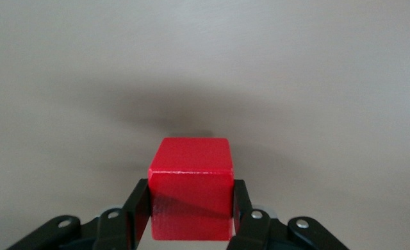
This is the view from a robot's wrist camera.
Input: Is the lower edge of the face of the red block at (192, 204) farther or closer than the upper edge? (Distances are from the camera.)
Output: farther
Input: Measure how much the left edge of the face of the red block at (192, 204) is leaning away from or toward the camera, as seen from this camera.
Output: away by 5°
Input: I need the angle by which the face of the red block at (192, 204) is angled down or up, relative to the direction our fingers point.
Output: down by 5°
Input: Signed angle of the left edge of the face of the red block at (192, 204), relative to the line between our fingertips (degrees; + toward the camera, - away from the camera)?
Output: -1
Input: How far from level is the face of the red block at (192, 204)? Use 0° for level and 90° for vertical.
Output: 3°
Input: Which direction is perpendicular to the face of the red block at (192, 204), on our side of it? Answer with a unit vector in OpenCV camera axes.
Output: [-0.03, 0.28, -0.96]
